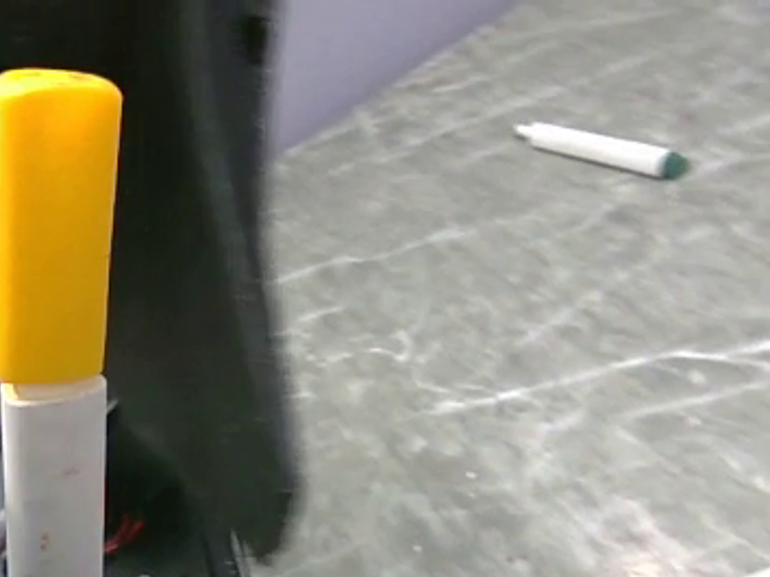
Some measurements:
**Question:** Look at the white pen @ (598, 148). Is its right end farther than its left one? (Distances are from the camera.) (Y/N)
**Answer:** N

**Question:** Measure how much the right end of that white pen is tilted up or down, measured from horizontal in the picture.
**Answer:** 13 deg down.

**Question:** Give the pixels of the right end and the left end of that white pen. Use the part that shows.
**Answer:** (688, 169) and (514, 129)

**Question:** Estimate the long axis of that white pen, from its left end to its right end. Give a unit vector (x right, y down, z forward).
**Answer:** [0.61, 0.33, -0.72]

